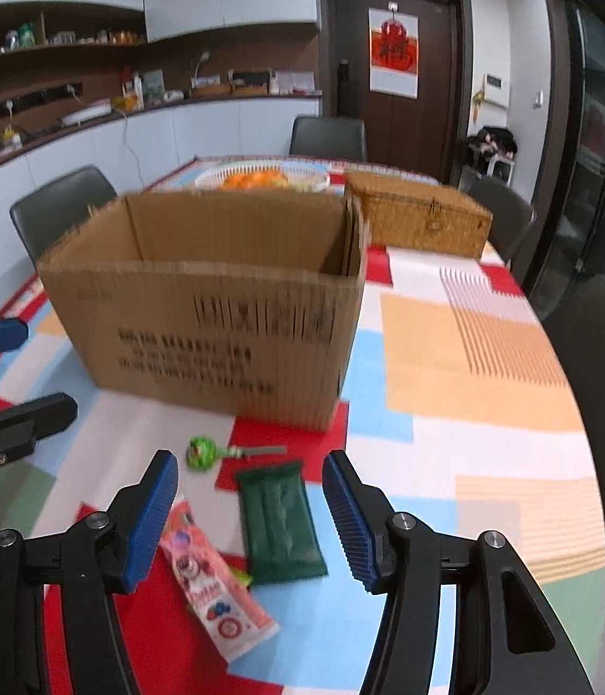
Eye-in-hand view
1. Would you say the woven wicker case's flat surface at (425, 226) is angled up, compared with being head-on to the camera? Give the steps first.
Normal (right, down, forward): x=0.05, y=0.67, z=-0.74
Result: No
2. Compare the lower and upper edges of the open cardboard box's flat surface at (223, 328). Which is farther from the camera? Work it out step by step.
Normal (right, down, forward): x=-0.15, y=0.71, z=-0.69
Result: The lower edge
